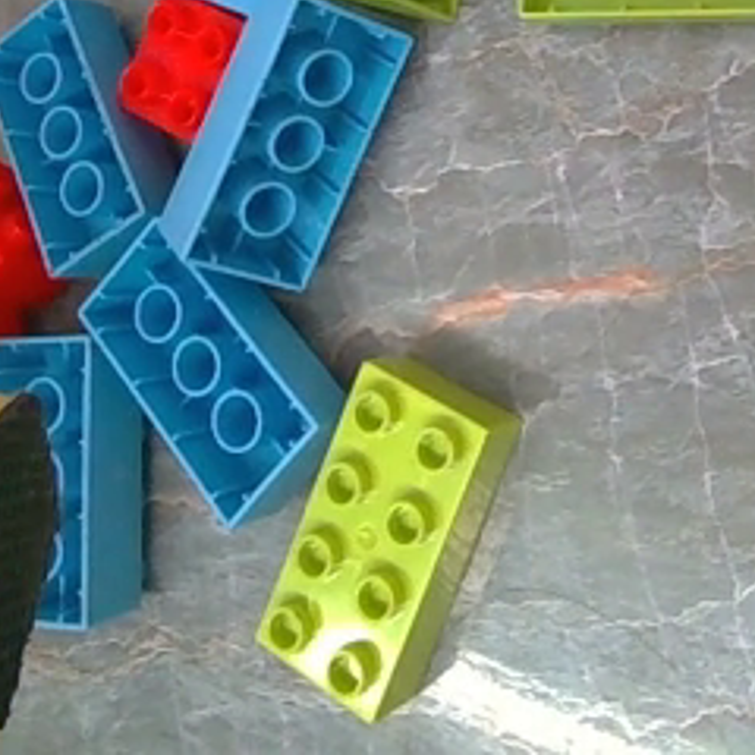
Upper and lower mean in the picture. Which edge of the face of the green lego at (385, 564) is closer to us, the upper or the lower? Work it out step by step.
Normal (right, down, forward): [-0.48, 0.08, -0.87]
Result: Upper.

